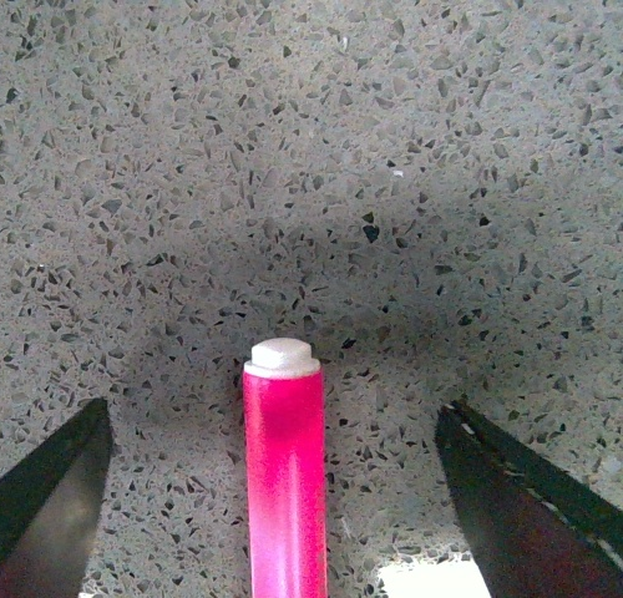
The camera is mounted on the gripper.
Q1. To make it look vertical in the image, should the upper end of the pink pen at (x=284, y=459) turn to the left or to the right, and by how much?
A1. turn it to the right by 2 deg

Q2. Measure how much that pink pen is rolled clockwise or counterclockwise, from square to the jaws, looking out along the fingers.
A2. counterclockwise by 4 deg

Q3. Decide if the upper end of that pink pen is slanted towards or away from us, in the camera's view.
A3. towards us

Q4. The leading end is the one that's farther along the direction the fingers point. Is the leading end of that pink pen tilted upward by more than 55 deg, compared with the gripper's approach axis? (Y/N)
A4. Y

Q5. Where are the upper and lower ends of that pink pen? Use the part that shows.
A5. (x=279, y=338) and (x=289, y=597)

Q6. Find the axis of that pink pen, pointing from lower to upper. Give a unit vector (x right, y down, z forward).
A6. (-0.03, -1.00, -0.09)

